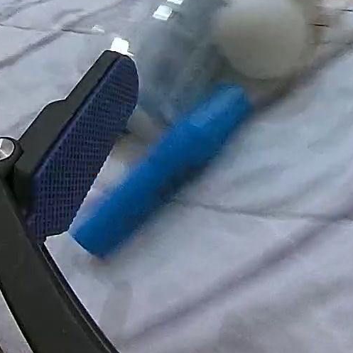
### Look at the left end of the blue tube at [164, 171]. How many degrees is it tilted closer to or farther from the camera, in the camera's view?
2 deg closer.

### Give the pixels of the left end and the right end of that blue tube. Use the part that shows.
[83, 248] and [244, 90]

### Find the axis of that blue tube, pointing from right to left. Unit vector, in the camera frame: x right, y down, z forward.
[-0.69, 0.72, -0.04]

